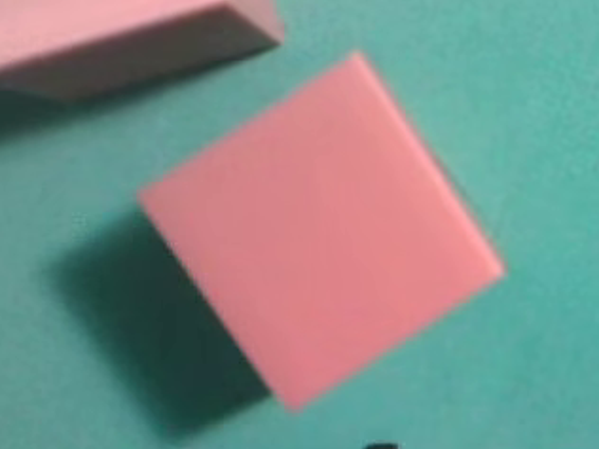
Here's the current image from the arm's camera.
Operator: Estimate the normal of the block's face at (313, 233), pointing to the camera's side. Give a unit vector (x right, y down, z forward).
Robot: x=-0.21, y=0.04, z=-0.98
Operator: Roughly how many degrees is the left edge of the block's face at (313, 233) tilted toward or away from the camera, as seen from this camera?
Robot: away from the camera by 12 degrees
